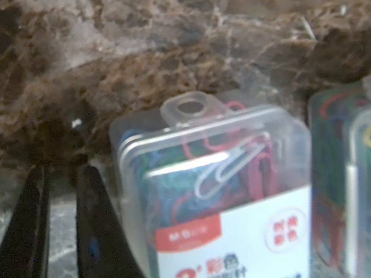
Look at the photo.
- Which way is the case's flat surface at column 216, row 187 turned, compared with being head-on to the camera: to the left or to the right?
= Right.
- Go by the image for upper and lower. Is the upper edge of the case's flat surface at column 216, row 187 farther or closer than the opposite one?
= Closer.
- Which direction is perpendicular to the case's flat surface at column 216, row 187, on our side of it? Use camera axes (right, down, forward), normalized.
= (0.45, 0.28, -0.85)
